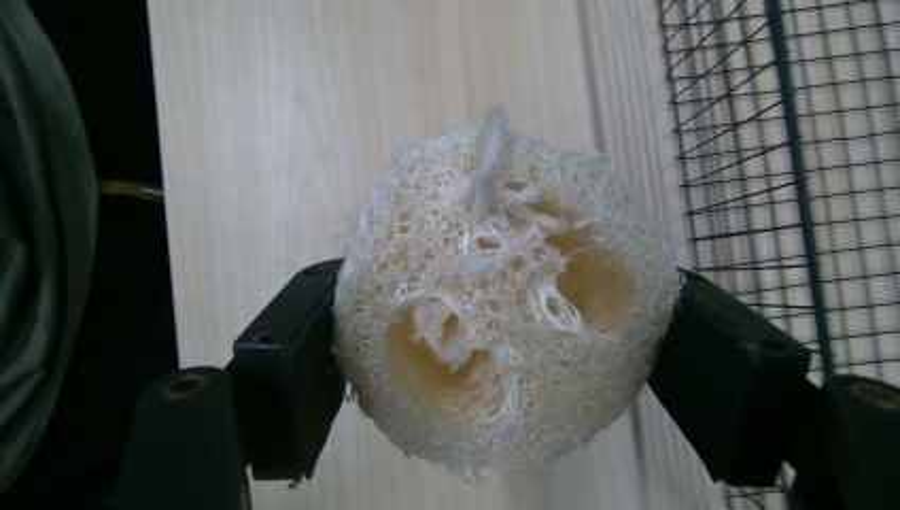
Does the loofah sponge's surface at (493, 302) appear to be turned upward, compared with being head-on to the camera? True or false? False.
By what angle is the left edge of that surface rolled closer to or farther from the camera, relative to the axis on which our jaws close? 1° closer.
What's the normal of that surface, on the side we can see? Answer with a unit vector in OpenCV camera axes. (0.02, 0.15, -0.99)
